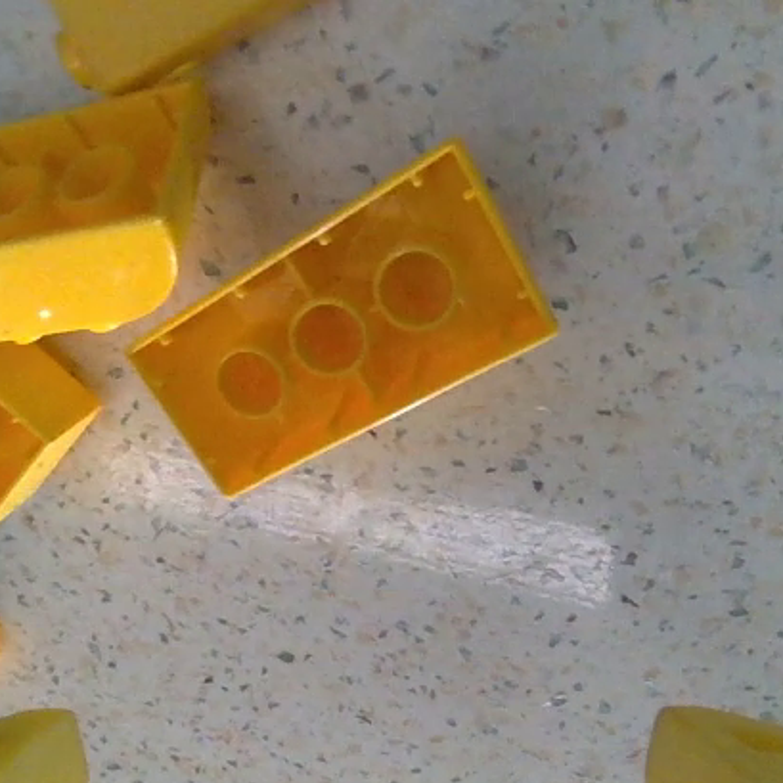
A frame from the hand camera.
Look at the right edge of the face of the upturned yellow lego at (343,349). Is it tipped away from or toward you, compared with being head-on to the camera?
Toward me
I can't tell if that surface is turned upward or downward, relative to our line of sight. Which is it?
Downward
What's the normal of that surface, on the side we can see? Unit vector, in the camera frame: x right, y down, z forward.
(-0.16, 0.31, -0.94)
